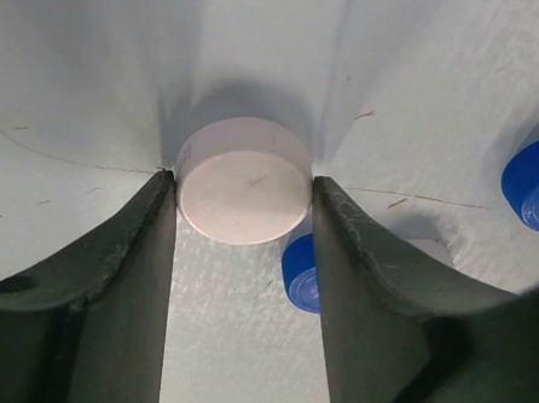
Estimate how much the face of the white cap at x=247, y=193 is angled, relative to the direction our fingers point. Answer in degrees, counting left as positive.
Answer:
-2
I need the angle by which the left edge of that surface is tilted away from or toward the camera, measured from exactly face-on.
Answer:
Toward the camera by 2 deg
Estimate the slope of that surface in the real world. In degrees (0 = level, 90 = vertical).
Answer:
6 deg
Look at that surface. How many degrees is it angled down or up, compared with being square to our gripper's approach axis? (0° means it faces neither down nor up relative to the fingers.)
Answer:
Up by 20 deg
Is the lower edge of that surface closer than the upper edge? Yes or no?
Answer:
No
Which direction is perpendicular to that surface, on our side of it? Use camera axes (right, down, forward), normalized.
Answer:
(0.06, 0.63, -0.77)
